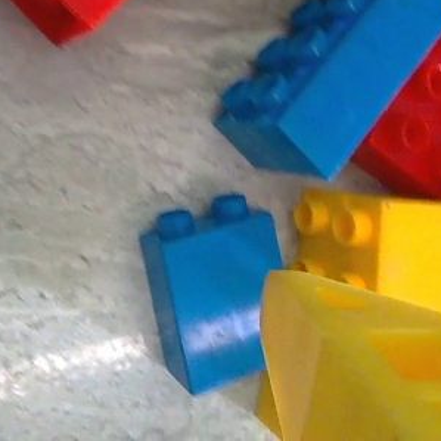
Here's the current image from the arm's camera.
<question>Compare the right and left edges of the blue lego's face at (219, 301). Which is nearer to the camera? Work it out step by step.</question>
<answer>Normal (right, down, forward): (0.44, 0.13, -0.89)
Result: The left edge.</answer>
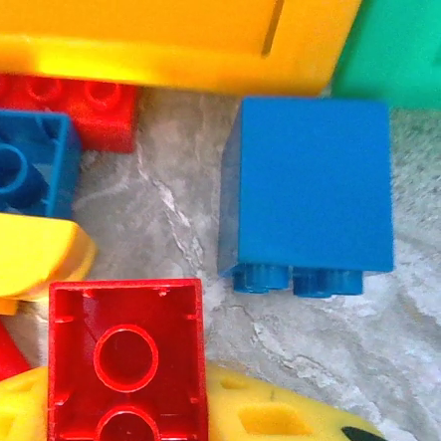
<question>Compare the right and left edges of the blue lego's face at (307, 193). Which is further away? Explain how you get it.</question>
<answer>Normal (right, down, forward): (0.15, -0.22, -0.96)
Result: The right edge.</answer>
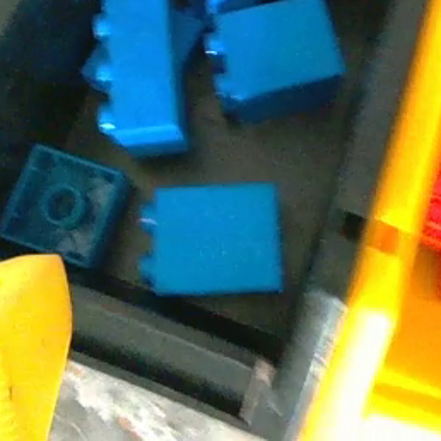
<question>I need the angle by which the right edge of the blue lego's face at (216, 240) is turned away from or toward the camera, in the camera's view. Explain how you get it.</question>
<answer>Normal (right, down, forward): (-0.09, -0.13, -0.99)
Result: 6 degrees toward the camera.</answer>
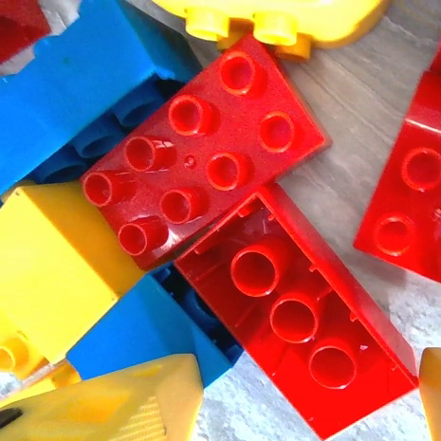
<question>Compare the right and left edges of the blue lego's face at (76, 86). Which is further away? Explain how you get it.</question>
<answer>Normal (right, down, forward): (-0.37, 0.22, -0.90)
Result: The left edge.</answer>
